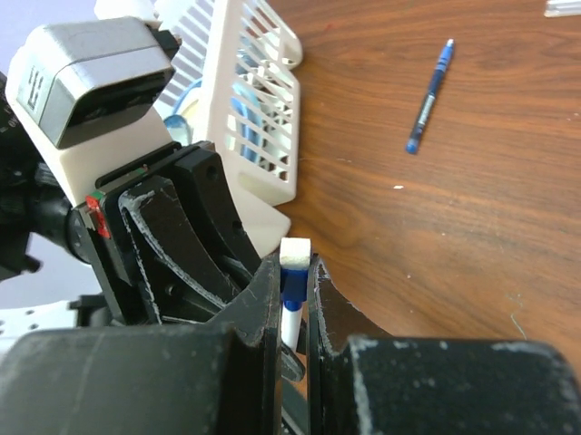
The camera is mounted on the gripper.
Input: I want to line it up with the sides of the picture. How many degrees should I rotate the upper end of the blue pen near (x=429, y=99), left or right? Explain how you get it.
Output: Ends: upper (x=452, y=39); lower (x=409, y=152)
Result: turn it 21° left
